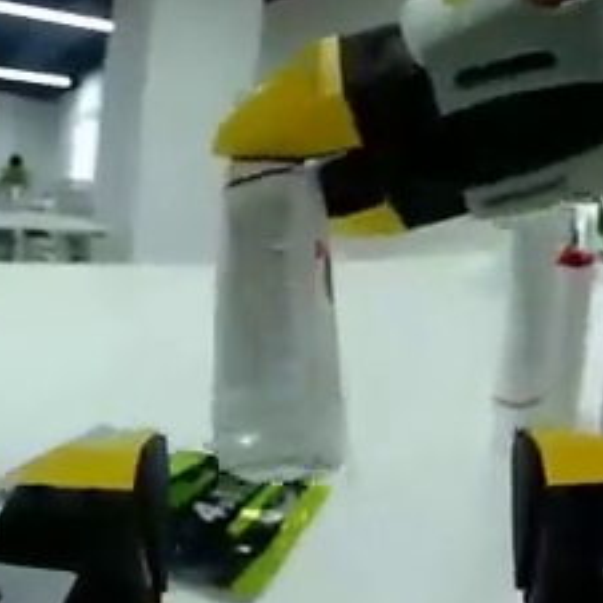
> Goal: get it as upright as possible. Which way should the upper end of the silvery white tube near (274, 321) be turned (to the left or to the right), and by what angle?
turn it 5° right
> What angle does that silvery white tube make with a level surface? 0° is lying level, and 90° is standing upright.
58°
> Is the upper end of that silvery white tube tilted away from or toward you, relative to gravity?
away
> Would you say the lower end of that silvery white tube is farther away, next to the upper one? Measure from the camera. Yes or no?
no
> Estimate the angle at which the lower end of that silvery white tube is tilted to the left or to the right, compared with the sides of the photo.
3° right
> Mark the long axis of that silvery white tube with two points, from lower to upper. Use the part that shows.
(283, 476) and (269, 166)
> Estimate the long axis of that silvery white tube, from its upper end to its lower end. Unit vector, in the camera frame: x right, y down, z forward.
(0.06, 0.93, -0.36)
